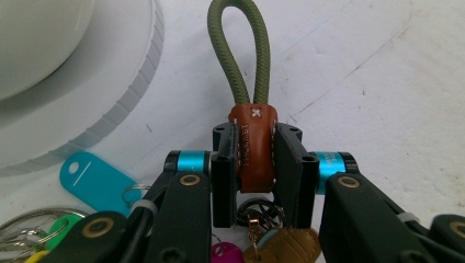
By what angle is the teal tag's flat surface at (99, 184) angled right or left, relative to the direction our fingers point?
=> 2° left.
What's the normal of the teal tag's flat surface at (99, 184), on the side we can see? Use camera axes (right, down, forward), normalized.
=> x=-0.03, y=-0.30, z=-0.95
